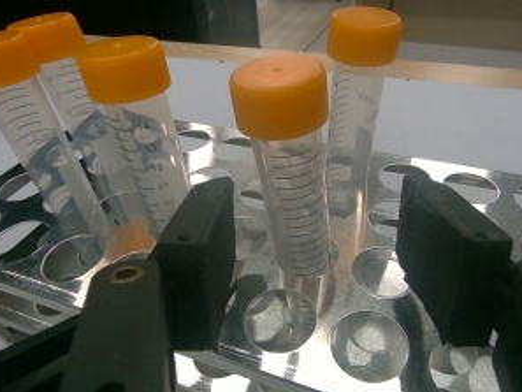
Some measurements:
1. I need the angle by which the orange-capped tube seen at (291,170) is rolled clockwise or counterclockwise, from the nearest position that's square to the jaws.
CCW by 8 degrees.
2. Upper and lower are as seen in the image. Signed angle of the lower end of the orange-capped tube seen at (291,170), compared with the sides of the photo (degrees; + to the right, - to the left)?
8
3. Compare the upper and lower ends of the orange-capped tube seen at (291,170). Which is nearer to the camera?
Upper.
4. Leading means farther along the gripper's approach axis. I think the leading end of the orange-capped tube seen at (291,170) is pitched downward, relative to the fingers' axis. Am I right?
Yes.
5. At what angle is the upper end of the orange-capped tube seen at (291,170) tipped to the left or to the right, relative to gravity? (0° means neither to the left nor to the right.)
Left by 4 degrees.
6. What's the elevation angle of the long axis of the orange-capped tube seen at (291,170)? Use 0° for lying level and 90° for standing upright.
86 degrees.
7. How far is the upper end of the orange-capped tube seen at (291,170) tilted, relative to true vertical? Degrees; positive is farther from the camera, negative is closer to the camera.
-1
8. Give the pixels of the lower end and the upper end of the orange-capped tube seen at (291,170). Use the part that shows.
(306,278) and (276,56)
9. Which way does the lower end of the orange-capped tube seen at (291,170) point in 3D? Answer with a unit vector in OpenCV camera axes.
[0.16, 0.74, 0.65]
